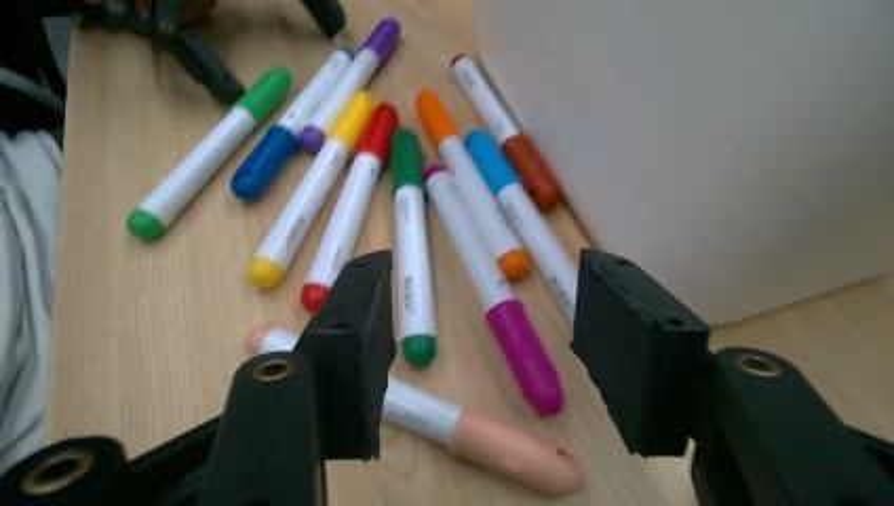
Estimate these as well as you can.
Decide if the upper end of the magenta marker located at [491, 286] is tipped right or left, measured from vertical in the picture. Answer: left
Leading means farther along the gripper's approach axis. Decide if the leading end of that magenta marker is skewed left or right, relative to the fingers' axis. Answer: left
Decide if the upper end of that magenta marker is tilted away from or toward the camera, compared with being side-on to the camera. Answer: away
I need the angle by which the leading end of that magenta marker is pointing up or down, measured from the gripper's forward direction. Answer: up by 37°
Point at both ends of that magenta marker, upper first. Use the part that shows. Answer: [430, 166] and [554, 414]
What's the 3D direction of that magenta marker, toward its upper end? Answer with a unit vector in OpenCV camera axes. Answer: (-0.35, -0.77, 0.54)
